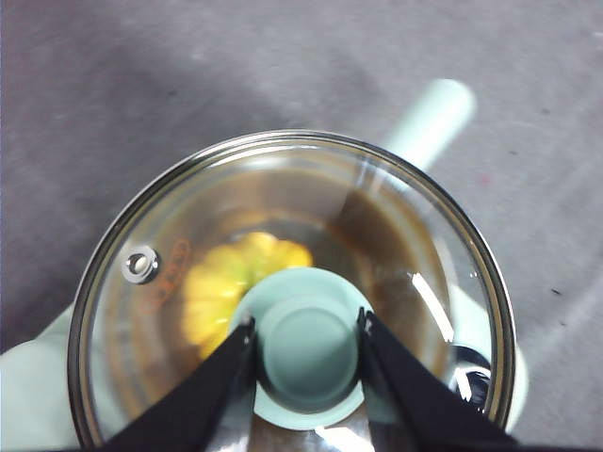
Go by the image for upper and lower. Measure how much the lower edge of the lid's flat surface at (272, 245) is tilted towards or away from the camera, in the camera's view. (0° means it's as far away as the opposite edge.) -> Towards by 6 deg
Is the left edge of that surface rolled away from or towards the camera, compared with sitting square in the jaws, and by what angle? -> Towards by 3 deg
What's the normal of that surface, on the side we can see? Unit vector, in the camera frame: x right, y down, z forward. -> [0.04, -0.14, -0.99]
